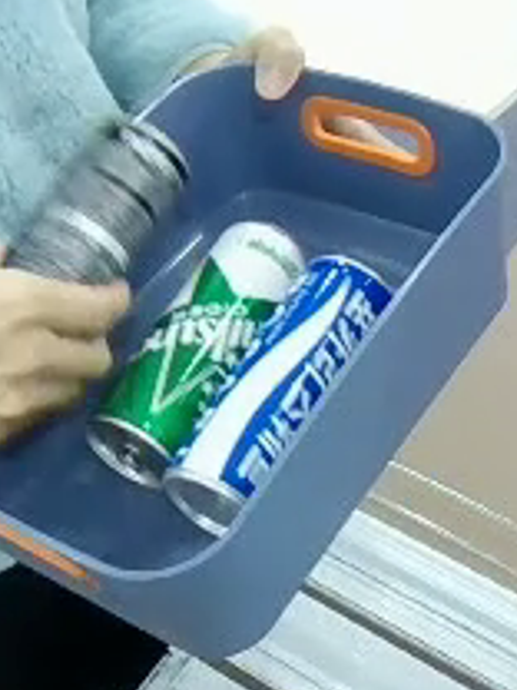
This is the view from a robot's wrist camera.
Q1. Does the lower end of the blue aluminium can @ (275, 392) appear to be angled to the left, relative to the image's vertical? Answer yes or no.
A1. yes

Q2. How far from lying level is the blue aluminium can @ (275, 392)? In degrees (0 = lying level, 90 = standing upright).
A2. 3°

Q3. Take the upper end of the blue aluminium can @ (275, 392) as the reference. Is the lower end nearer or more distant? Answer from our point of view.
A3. nearer

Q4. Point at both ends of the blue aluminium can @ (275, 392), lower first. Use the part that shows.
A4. (190, 520) and (363, 266)

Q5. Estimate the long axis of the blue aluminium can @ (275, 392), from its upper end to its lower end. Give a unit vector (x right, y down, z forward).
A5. x=-0.50, y=0.73, z=-0.46

